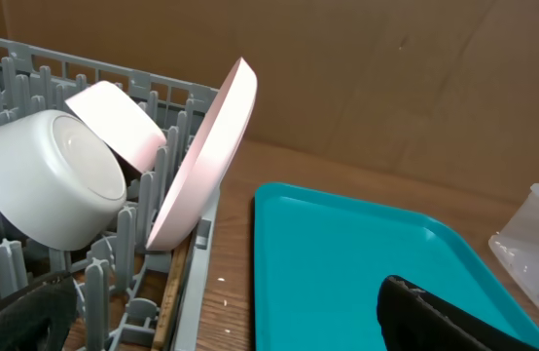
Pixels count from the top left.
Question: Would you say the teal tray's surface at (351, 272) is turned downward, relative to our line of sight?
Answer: No.

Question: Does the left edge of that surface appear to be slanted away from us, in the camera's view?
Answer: No.

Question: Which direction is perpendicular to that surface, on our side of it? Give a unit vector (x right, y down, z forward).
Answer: x=0.28, y=-0.84, z=-0.47

